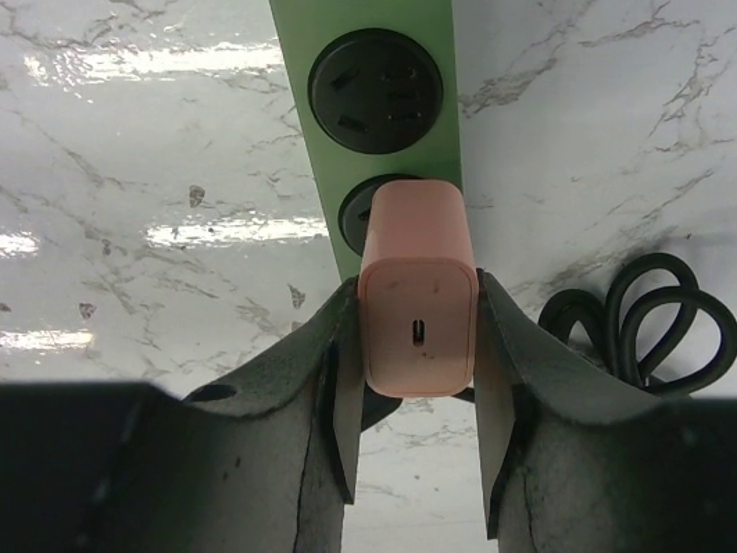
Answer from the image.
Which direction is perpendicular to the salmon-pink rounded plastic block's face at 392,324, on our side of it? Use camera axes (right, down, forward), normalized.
[-0.16, 0.52, -0.84]

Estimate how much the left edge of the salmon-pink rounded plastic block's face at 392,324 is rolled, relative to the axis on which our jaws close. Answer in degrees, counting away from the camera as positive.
4

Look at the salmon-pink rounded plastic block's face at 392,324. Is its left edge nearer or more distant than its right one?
More distant

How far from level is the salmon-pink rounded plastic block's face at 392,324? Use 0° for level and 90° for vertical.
14°

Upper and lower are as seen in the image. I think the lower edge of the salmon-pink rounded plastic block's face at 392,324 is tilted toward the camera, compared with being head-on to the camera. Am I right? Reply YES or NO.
NO

